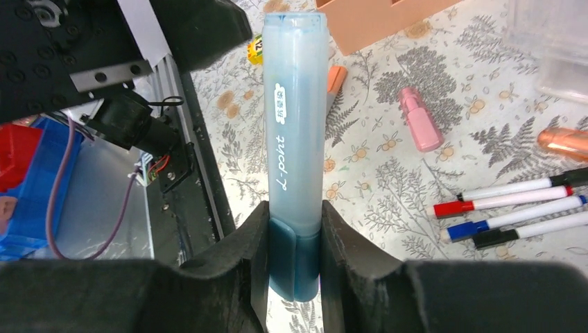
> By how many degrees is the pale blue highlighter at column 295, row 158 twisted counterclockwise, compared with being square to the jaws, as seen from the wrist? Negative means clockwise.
0
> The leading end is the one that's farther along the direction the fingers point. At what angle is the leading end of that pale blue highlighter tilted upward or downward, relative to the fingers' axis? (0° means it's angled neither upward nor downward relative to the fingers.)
Up by 62 deg
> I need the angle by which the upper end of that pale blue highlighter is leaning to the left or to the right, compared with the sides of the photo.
Left by 1 deg
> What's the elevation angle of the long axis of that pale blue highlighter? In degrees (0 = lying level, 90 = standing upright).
41 deg
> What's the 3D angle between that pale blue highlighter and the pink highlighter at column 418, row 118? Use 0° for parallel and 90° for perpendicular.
56 deg
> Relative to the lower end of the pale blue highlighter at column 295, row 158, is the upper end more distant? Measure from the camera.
Nope
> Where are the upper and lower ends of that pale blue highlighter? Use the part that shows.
column 293, row 12 and column 297, row 300
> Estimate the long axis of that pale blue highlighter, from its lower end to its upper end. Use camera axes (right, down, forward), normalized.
(-0.01, -0.93, -0.37)
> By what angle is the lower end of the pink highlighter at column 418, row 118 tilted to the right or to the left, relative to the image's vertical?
Right by 27 deg
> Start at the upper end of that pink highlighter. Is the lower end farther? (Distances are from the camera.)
Nope
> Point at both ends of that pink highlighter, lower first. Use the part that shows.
column 434, row 149 and column 403, row 88
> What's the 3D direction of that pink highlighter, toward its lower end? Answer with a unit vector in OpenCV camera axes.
(0.14, 0.82, -0.56)
